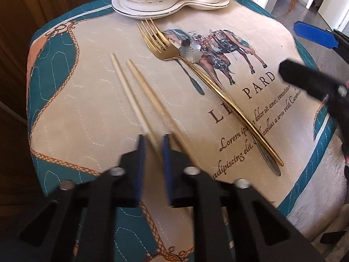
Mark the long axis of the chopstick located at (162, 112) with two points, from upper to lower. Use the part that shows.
(128, 59) and (196, 165)
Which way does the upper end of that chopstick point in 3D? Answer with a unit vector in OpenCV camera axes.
[-0.53, -0.83, 0.18]
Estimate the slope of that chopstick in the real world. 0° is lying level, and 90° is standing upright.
0°
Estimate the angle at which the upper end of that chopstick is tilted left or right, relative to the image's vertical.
left by 33°
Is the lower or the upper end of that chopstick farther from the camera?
the upper end
